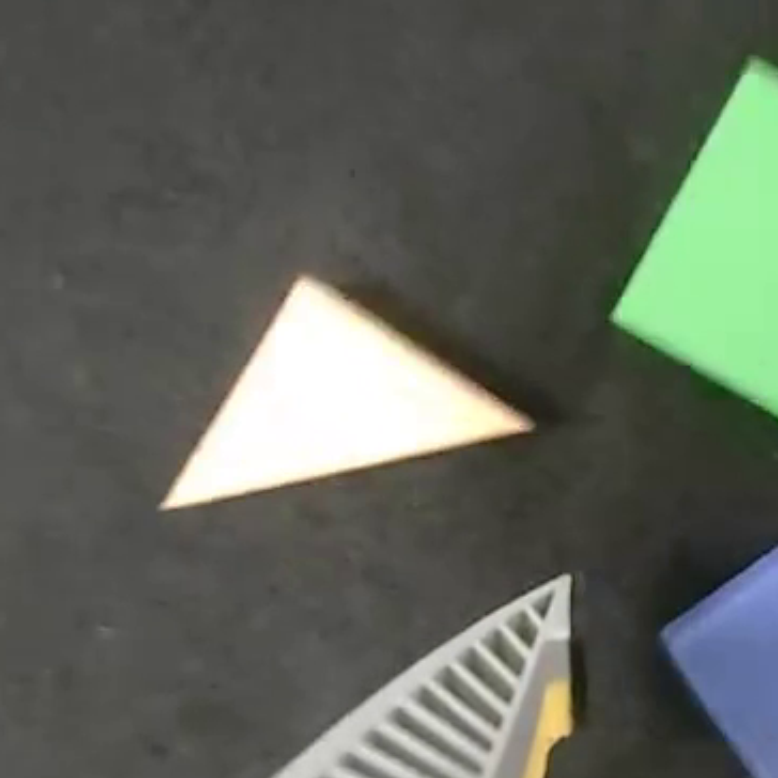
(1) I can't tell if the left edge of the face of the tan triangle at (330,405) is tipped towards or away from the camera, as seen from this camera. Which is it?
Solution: away from the camera
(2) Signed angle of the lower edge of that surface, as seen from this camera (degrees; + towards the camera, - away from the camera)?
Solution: -1
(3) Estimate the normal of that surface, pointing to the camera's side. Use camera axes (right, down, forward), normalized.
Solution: x=-0.31, y=0.01, z=-0.95
